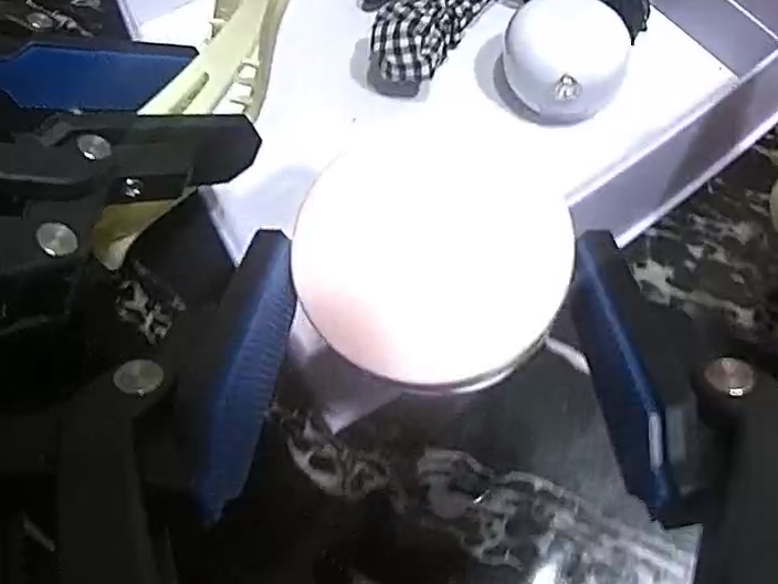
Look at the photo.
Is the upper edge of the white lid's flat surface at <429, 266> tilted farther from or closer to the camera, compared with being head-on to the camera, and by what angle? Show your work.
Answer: Normal (right, down, forward): [-0.16, -0.26, -0.95]
Result: farther by 17°
